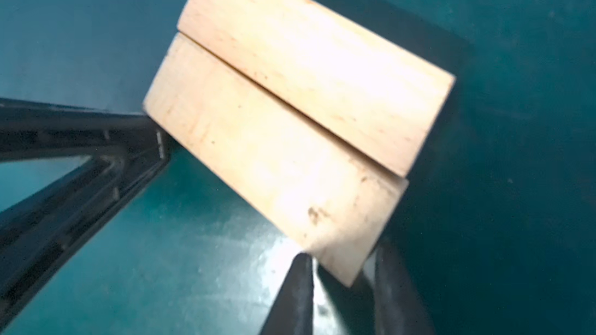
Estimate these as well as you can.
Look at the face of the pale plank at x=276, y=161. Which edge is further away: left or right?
left

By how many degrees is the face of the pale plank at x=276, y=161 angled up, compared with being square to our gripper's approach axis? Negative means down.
34

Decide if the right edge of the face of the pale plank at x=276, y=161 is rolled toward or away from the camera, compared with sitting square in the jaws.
toward

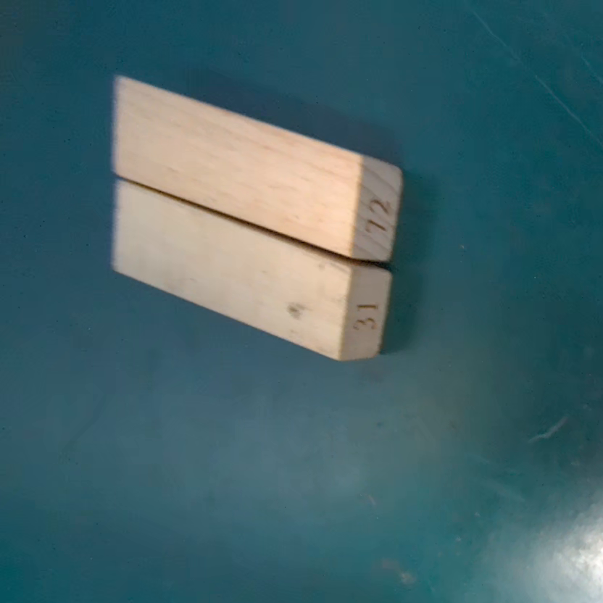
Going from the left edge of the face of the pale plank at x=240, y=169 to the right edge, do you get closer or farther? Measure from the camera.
closer

